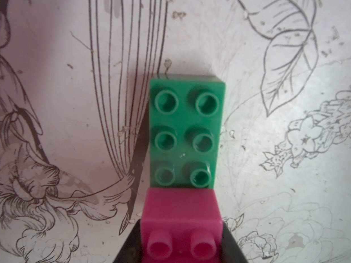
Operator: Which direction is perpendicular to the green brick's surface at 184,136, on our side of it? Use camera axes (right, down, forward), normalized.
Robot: x=-0.06, y=0.31, z=-0.95
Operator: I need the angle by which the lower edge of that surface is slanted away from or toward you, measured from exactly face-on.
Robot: Away from me by 20°.
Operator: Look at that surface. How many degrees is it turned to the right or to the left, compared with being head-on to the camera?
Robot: To the left by 1°.
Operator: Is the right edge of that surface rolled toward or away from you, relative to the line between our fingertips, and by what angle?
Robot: Toward me by 1°.
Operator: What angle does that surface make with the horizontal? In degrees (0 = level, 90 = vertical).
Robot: 4°.
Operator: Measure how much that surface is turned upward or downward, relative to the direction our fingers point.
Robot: Upward by 11°.
